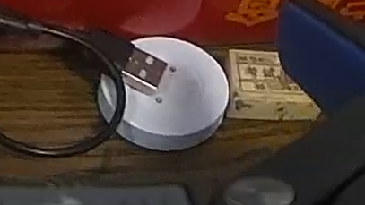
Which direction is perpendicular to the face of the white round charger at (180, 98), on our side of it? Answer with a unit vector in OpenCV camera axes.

[0.20, -0.56, -0.80]

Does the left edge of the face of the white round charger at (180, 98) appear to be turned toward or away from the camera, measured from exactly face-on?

toward the camera

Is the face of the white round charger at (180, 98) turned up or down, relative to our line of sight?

up

